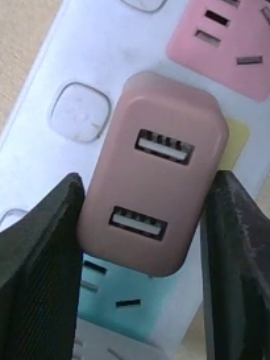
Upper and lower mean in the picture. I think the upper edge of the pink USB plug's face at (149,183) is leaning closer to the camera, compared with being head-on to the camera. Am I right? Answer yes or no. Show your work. Normal (right, down, forward): [-0.03, 0.26, -0.96]
Result: yes
